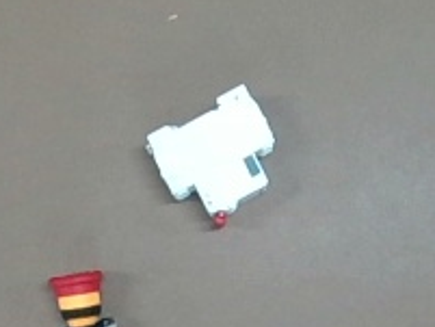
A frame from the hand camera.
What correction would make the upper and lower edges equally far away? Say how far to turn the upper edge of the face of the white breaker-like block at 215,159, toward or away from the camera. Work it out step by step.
Normal (right, down, forward): (-0.02, -0.15, -0.99)
Result: turn it toward the camera by 9°
